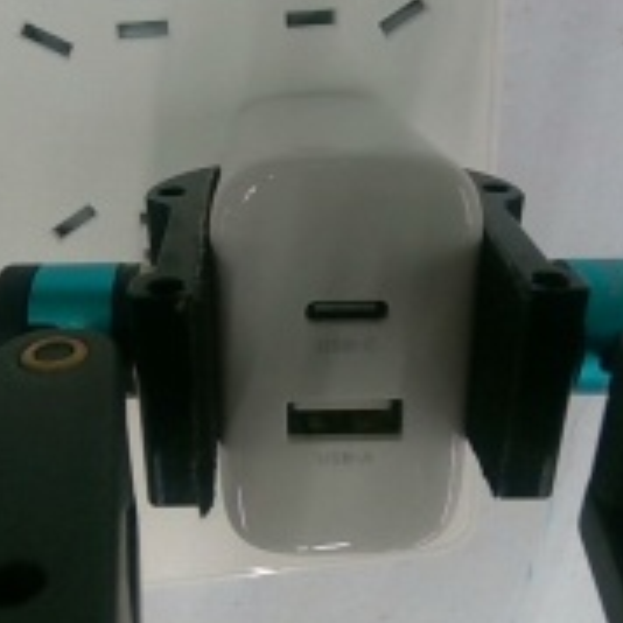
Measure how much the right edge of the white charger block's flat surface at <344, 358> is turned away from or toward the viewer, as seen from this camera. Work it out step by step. Normal (right, down, forward): (0.05, 0.35, -0.94)
Result: Away by 5 deg.
